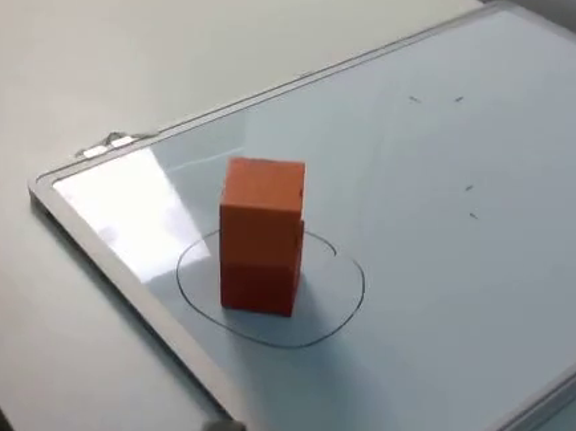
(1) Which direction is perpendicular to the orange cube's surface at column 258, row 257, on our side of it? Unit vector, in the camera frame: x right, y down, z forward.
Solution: [-0.06, 0.69, -0.72]
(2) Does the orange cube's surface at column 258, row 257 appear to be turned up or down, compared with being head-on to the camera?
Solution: Down
